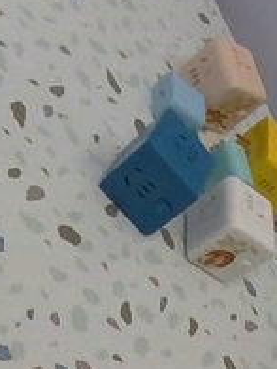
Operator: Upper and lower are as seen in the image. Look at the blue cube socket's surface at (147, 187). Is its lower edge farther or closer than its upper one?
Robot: Farther.
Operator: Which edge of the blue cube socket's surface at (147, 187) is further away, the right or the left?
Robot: Left.
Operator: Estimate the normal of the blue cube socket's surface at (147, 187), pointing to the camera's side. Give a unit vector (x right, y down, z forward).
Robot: x=-0.33, y=0.43, z=-0.84
